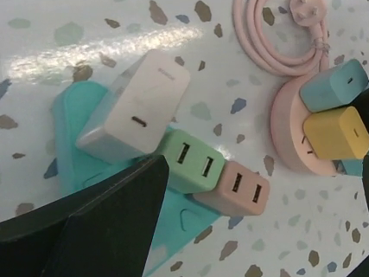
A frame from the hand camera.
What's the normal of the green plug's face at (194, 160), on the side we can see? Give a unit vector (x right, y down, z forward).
x=0.48, y=-0.13, z=-0.87
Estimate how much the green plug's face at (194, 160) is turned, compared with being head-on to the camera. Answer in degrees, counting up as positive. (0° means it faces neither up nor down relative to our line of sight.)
6
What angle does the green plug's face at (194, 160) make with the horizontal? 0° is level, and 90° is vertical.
12°.
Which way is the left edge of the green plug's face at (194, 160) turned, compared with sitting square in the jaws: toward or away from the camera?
Toward.
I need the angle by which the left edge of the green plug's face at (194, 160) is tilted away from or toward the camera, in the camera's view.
Toward by 31°.
